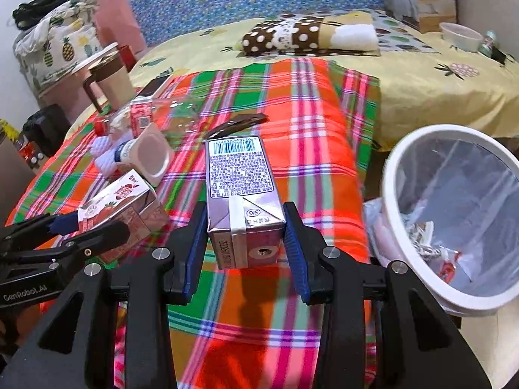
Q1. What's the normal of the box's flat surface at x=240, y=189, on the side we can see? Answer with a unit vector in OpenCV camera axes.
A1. [0.00, -0.59, -0.81]

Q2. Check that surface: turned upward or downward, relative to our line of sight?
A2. Upward

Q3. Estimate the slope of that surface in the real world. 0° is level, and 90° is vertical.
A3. 10 degrees

